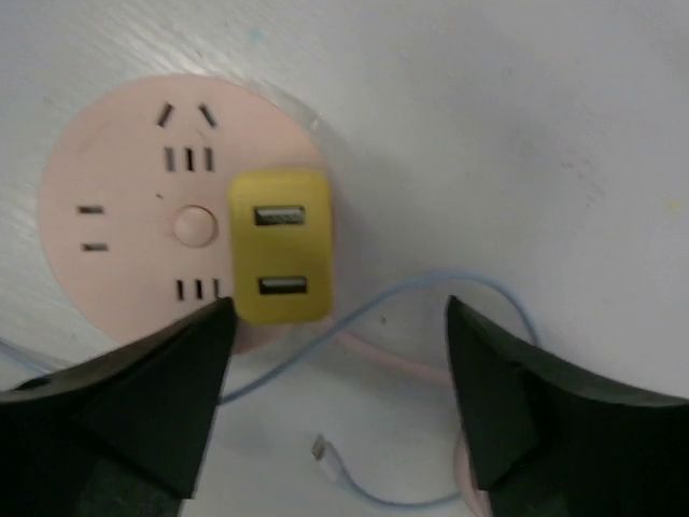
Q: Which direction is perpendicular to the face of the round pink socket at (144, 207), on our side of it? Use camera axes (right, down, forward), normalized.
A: [0.14, 0.19, -0.97]
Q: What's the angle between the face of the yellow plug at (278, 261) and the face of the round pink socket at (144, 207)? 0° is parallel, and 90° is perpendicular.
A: 3 degrees
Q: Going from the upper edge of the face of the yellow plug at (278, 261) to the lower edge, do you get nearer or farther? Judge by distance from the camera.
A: Farther
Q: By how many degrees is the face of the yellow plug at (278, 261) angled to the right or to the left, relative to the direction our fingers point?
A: 9 degrees right
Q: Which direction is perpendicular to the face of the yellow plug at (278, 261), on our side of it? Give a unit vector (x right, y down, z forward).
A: [0.10, 0.21, -0.97]
